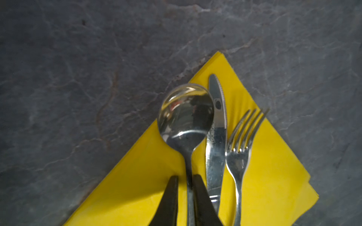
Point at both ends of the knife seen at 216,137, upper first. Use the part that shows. 220,73 and 213,212
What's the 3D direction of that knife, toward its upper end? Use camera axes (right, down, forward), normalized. (-0.02, -0.97, -0.26)
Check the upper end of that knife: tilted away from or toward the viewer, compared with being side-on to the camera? Toward.
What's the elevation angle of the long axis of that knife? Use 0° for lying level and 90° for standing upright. 2°.
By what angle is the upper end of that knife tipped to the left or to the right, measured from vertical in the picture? Right by 3°.
